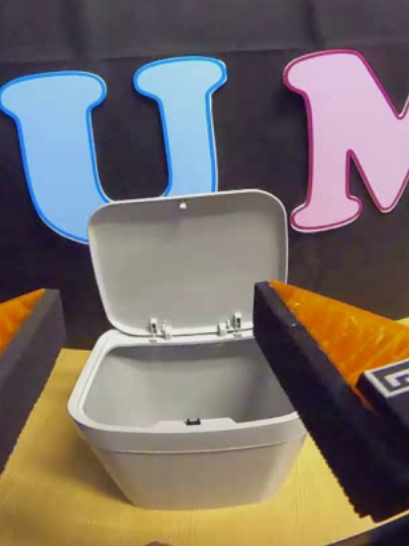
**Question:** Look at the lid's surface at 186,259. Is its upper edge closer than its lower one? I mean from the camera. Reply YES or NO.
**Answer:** YES

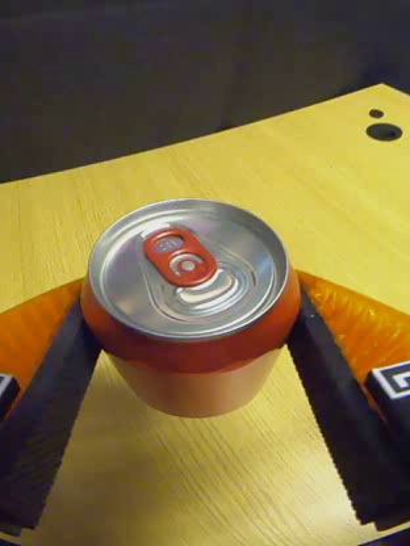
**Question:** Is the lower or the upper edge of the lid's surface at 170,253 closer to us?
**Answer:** lower

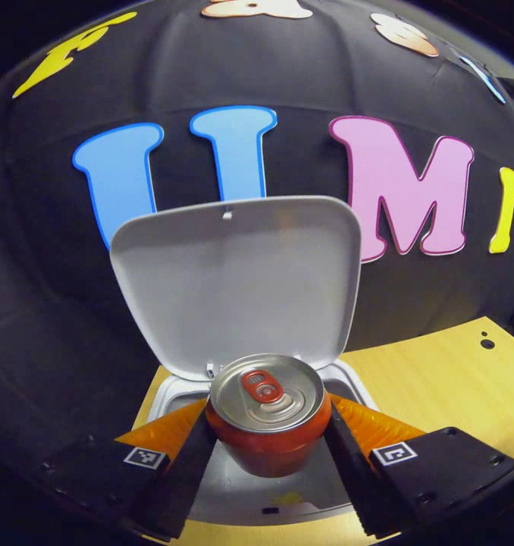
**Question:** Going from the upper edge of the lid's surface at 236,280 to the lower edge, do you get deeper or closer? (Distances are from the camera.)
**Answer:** deeper

